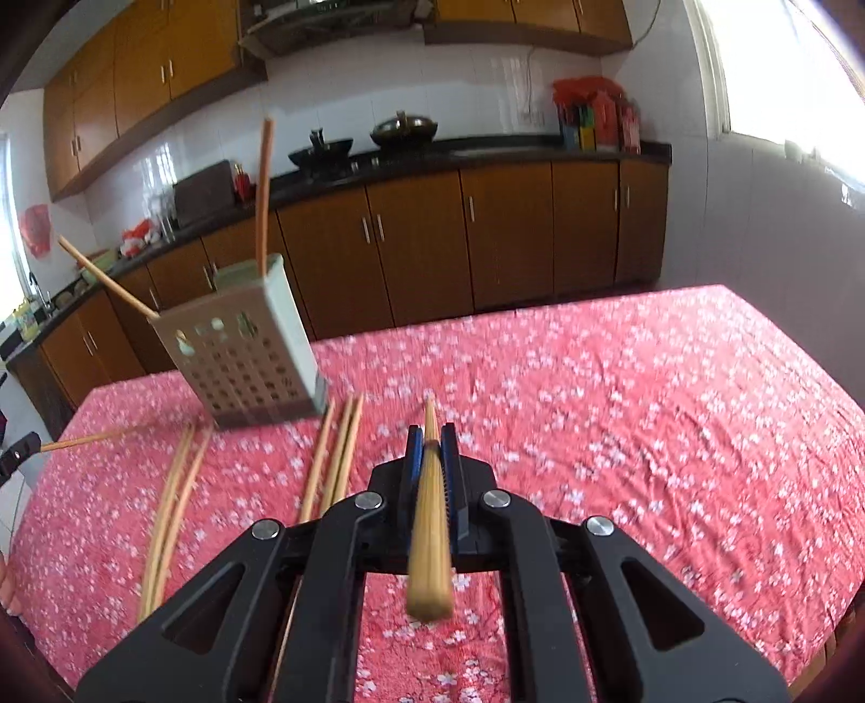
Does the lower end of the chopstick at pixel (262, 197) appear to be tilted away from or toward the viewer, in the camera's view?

Away

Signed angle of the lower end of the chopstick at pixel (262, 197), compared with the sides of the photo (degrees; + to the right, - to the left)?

-3

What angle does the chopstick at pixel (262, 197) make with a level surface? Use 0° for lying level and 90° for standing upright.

62 degrees

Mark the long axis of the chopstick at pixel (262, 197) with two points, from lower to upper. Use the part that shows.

(262, 277) and (270, 118)

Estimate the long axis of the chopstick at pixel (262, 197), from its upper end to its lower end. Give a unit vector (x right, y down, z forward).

(-0.30, 0.64, 0.71)

